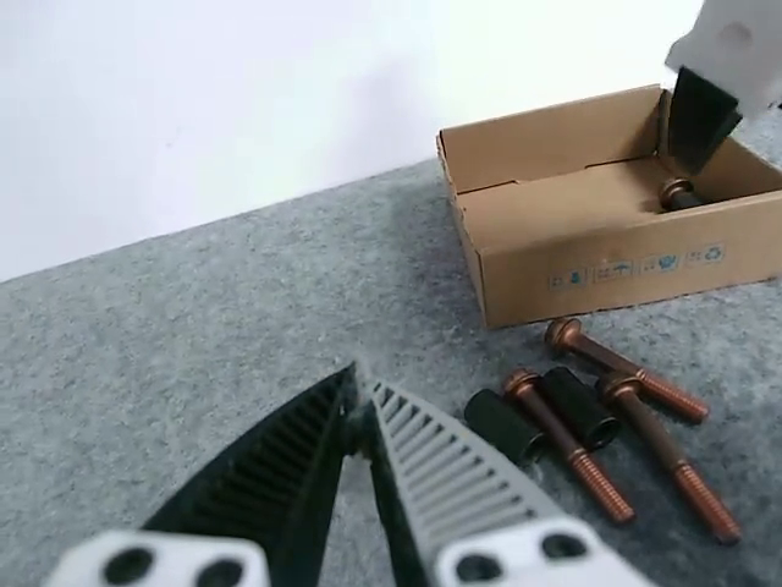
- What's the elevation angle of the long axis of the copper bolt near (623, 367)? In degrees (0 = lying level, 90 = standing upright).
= 4°.
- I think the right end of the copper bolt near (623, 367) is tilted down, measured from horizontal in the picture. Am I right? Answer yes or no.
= Yes.
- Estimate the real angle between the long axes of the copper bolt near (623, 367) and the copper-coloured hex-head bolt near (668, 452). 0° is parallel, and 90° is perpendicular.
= 26°.
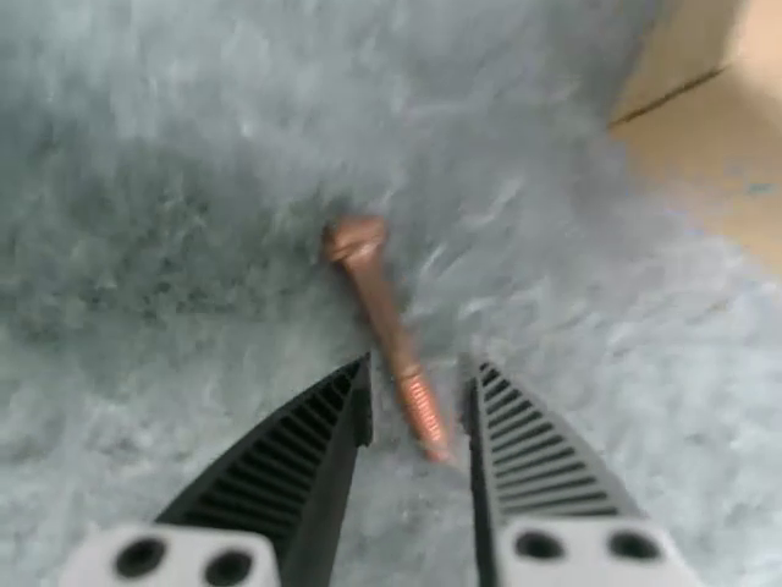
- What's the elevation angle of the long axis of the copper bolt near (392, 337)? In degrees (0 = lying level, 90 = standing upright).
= 0°.
